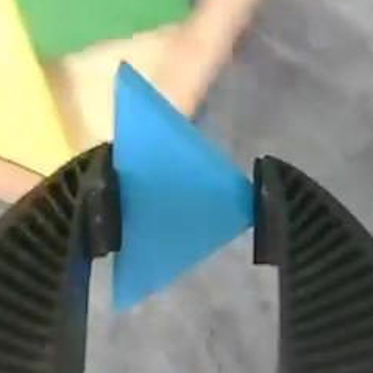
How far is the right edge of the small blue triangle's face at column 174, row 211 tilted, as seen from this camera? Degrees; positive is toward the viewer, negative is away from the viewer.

5

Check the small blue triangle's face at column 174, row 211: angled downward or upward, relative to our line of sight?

Down.

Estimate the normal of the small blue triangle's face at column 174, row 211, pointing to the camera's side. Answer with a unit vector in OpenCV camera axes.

(-0.07, 0.33, -0.94)

